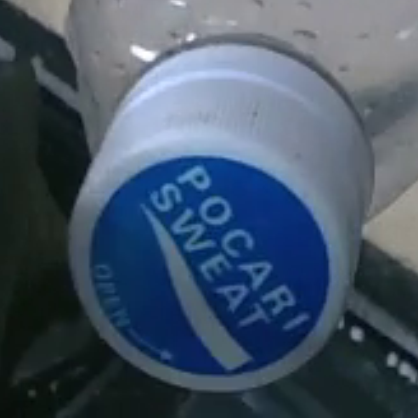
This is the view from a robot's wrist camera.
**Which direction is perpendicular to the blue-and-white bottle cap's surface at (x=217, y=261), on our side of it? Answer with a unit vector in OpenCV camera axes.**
[-0.19, 0.50, -0.85]

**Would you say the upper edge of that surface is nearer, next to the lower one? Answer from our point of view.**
yes

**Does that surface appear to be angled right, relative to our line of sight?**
no

